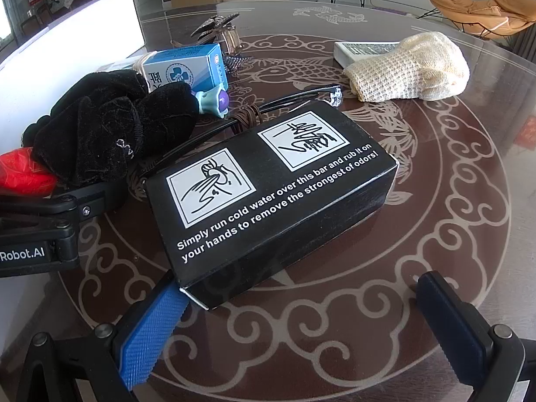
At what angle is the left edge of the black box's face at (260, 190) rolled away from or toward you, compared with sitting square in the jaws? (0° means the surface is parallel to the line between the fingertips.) 1 degree away
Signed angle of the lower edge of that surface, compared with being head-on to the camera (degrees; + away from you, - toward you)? -37
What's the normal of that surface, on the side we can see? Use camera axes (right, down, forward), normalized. (-0.12, -0.57, -0.81)
